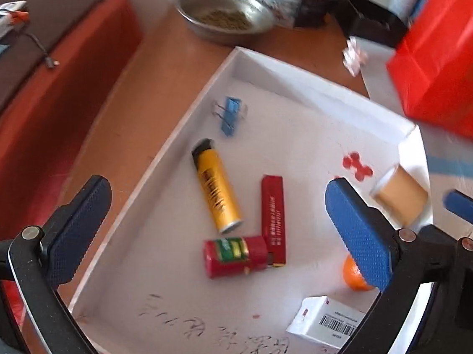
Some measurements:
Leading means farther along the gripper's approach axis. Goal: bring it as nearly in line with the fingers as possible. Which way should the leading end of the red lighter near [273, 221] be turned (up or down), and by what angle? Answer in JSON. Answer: {"turn": "down", "degrees": 32}
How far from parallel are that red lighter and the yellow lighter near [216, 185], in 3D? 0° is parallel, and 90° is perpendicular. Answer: 18 degrees
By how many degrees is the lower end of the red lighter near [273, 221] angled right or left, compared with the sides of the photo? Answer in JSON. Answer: {"direction": "right", "degrees": 4}
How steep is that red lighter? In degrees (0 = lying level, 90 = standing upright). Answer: 0 degrees
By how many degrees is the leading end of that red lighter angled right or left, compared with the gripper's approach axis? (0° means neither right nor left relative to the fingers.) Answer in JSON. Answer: {"direction": "right", "degrees": 2}
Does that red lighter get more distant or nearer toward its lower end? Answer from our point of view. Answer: nearer
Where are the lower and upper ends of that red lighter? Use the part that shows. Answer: [276, 267] and [270, 174]
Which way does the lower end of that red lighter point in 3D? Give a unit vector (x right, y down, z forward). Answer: [0.01, 0.88, -0.47]
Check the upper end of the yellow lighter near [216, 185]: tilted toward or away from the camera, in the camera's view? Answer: away
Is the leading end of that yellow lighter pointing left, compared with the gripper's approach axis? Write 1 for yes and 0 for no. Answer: 1
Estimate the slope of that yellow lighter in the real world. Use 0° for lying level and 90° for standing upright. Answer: 3 degrees
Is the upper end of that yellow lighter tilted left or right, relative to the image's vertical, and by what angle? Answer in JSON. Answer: {"direction": "left", "degrees": 19}
